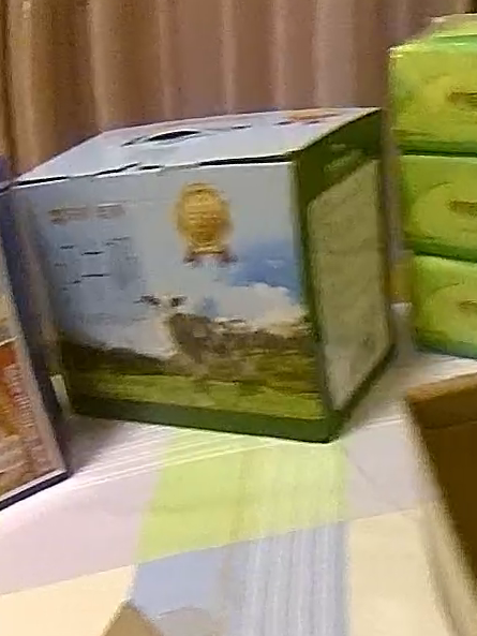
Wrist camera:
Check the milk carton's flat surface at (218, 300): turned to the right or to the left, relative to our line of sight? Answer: Left.
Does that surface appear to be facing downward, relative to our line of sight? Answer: Yes.
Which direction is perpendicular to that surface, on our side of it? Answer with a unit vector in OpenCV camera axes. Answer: (-0.53, 0.45, -0.72)
